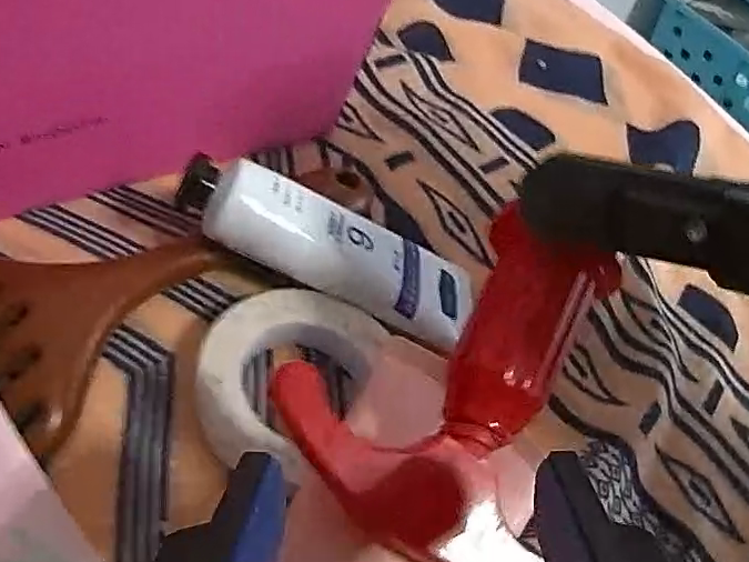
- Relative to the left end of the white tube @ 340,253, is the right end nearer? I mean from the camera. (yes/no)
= no
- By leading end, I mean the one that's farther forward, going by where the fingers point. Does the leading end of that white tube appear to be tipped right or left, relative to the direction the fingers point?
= right
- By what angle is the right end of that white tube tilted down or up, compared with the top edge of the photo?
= 27 degrees down
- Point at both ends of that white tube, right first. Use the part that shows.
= 468,318 and 211,189
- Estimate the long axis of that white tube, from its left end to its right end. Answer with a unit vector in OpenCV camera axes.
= x=0.80, y=0.39, z=0.45
